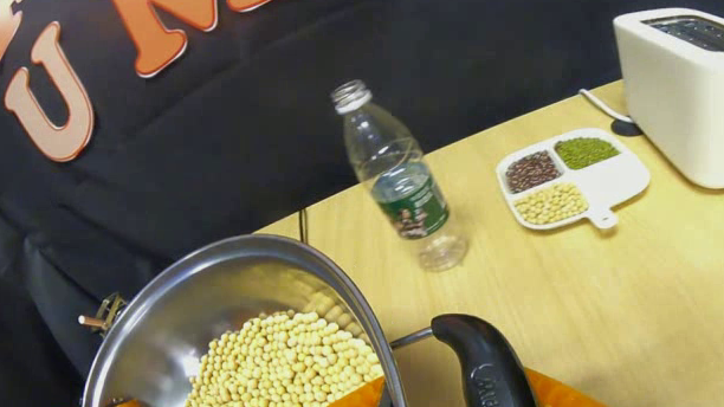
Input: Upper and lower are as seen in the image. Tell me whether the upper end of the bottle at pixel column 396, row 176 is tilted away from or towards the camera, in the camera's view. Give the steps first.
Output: Ends: upper column 342, row 84; lower column 451, row 267
Axis, lower to upper (right, down, forward): (-0.47, -0.77, -0.43)
Result: Towards
